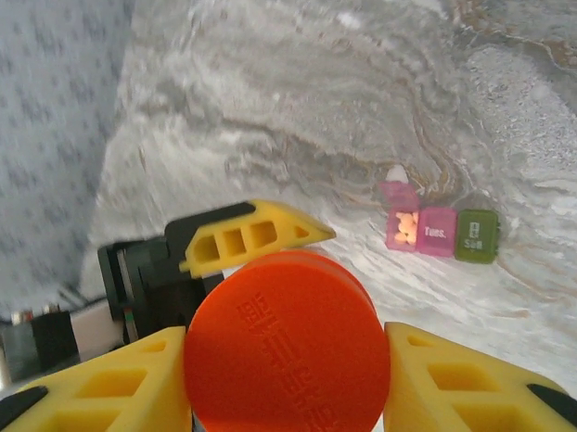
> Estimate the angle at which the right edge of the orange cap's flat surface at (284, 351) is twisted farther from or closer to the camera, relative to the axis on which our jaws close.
Closer to the camera by 6 degrees.
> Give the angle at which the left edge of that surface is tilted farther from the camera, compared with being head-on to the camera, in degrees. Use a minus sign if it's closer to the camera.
6
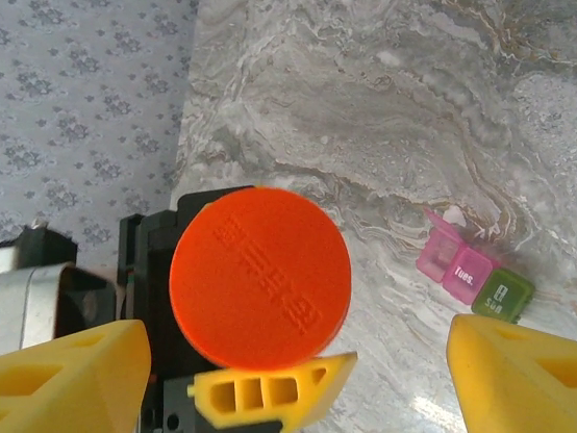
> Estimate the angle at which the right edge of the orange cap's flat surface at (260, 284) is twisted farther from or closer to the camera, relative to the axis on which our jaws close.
Farther from the camera by 1 degree.
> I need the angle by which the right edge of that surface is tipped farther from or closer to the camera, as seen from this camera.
Closer to the camera by 4 degrees.
